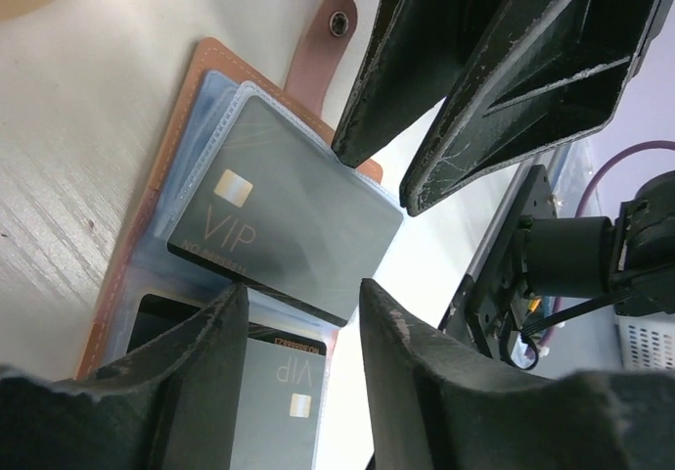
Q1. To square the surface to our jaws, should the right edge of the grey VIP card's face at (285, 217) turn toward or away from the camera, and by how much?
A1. turn it 33° toward the camera

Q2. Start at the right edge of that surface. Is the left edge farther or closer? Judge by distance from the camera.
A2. closer

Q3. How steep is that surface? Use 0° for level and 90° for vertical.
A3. 20°

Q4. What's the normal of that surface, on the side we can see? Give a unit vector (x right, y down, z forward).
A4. (0.60, 0.27, -0.75)

